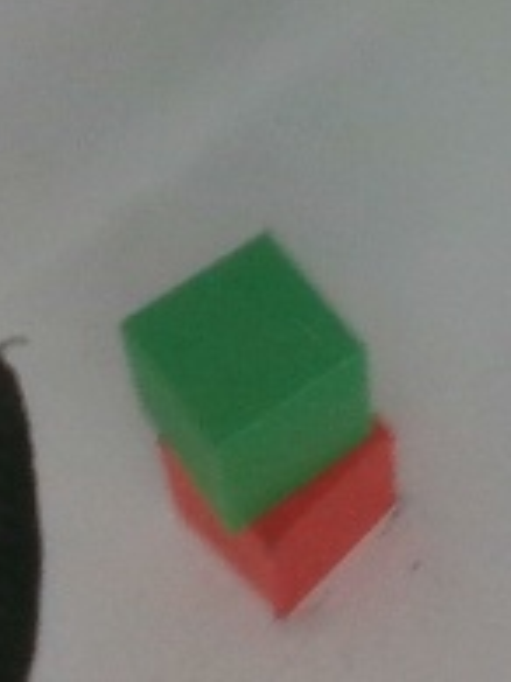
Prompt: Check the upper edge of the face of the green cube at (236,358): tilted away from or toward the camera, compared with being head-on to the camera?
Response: away from the camera

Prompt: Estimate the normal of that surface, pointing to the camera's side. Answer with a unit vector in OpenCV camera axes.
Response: x=-0.15, y=-0.45, z=-0.88

